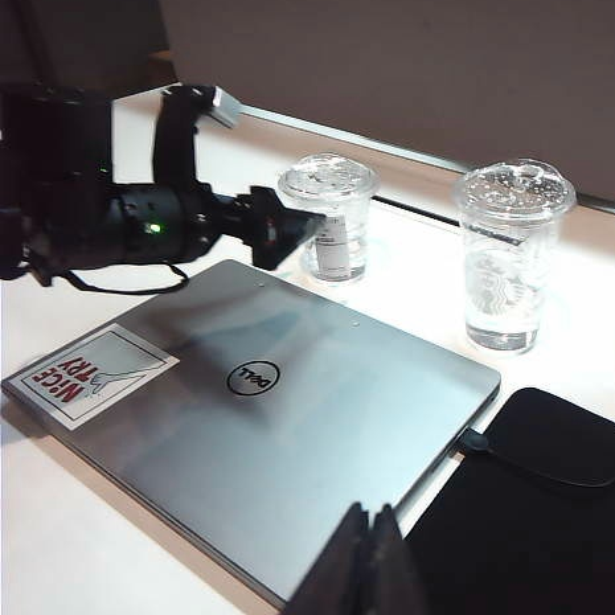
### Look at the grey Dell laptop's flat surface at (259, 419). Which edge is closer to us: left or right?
The right edge

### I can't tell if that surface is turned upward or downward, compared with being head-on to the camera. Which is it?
Upward

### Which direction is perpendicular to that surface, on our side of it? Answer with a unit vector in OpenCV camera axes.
x=-0.11, y=-0.80, z=-0.58

